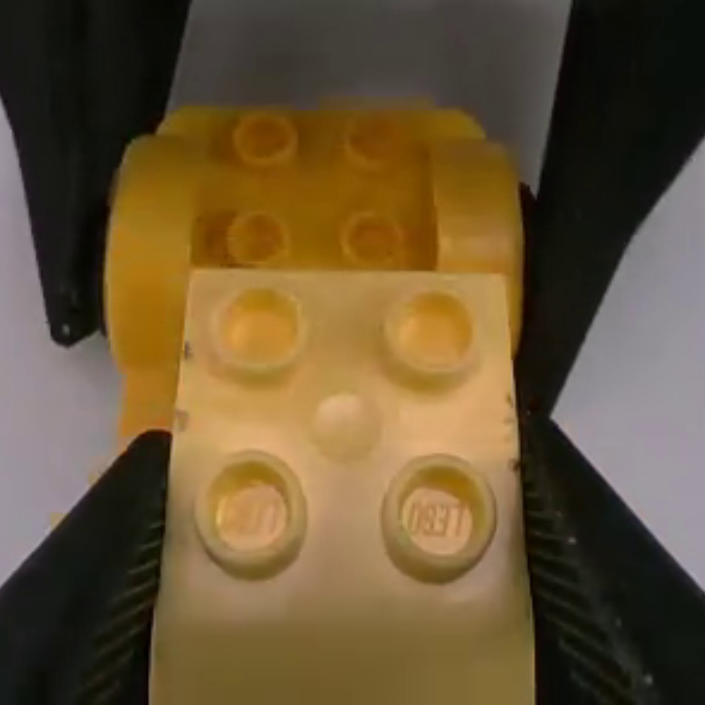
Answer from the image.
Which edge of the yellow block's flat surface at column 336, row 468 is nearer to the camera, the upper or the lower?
Lower.

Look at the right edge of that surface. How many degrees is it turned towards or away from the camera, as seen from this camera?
Towards by 1°.

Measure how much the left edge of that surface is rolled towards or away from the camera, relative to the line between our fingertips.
0°.

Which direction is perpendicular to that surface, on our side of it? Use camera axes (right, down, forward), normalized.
x=0.00, y=-0.33, z=-0.94

